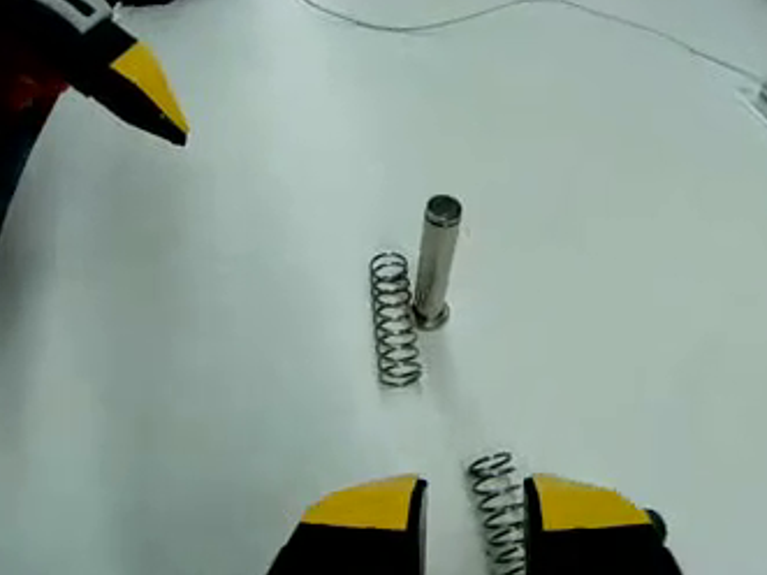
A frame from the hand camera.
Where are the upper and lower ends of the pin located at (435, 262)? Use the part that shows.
(445, 195) and (425, 330)
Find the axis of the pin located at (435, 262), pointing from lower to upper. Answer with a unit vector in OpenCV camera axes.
[0.01, -0.59, -0.80]
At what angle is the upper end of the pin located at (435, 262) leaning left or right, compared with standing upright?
left by 1°
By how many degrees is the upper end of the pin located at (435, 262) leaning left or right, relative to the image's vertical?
right by 8°
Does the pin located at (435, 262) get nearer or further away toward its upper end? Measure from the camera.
nearer
